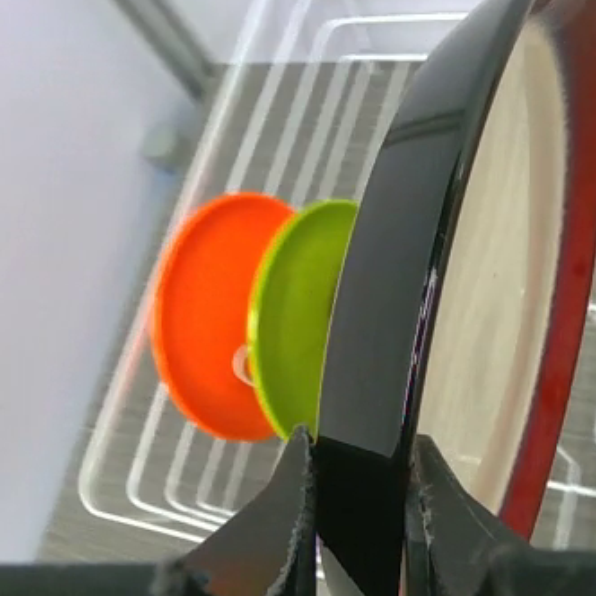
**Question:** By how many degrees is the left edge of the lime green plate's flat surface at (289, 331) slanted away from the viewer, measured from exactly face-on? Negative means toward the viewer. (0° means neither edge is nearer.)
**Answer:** -49

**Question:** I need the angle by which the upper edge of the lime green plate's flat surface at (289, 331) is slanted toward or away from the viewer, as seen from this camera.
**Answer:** 2 degrees away

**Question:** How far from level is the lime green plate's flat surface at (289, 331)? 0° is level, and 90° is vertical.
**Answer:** 76 degrees

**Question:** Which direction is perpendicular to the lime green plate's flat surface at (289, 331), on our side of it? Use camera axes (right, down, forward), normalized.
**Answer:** [0.76, -0.05, -0.65]

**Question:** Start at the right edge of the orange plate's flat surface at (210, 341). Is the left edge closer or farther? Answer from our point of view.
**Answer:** closer

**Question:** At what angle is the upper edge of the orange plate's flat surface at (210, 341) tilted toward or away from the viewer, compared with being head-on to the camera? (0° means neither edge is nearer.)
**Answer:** 2 degrees away

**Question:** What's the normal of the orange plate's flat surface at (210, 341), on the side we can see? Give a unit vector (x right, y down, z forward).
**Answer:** [0.75, -0.06, -0.66]

